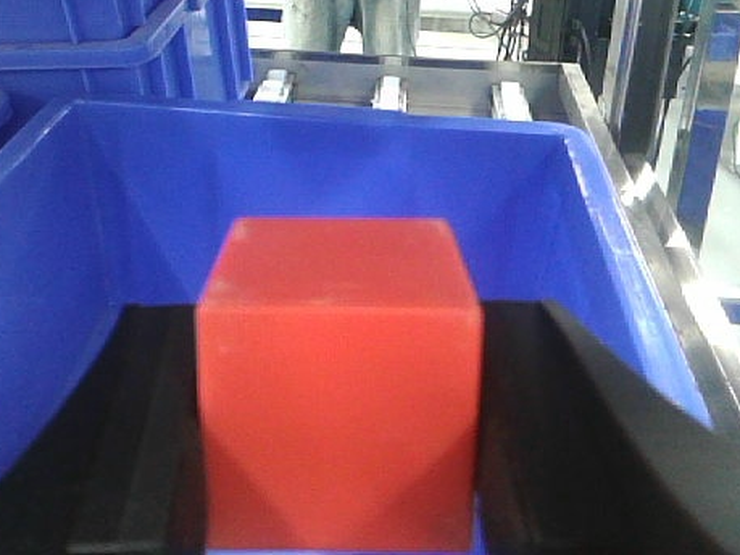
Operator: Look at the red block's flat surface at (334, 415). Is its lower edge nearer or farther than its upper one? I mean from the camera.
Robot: farther
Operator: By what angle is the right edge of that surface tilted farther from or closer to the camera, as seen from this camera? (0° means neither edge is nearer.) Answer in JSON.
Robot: {"direction": "farther", "degrees": 4}
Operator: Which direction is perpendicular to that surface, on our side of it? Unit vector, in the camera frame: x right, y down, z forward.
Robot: [0.10, 0.43, -0.90]
